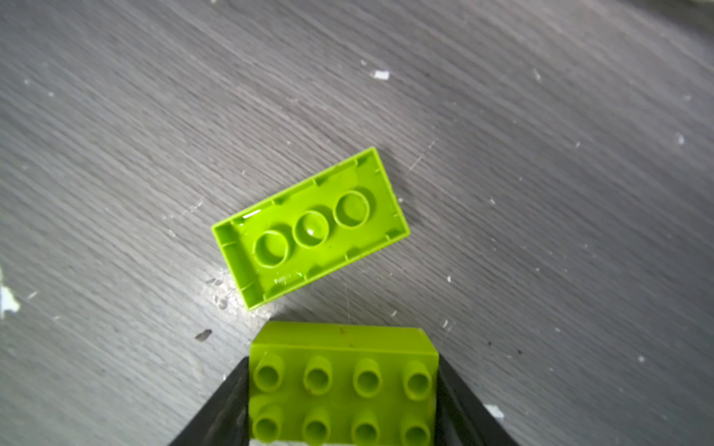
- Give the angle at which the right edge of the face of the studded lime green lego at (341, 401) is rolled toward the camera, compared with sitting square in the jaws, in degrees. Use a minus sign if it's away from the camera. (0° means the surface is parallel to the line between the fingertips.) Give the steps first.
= Normal (right, down, forward): [0.04, -0.06, -1.00]
Line between the fingertips: [1.00, 0.00, 0.07]
Result: 2
